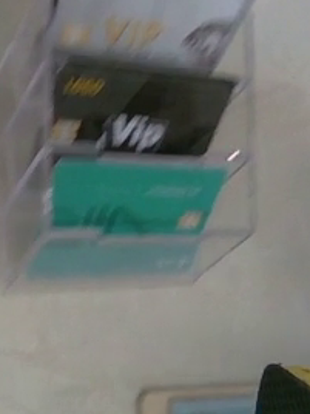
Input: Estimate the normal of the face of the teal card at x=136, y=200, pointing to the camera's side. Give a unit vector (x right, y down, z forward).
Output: (0.51, 0.54, -0.67)
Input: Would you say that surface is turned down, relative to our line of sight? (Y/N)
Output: Y
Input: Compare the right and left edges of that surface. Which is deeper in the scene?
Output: right
